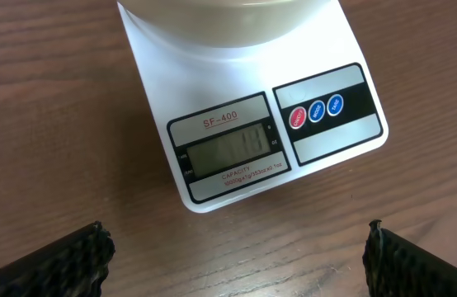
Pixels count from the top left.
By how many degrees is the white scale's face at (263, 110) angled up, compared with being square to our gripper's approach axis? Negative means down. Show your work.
Normal (right, down, forward): x=0.09, y=-0.04, z=-1.00
Fingers: x=0.04, y=-0.44, z=0.90
Result: 29
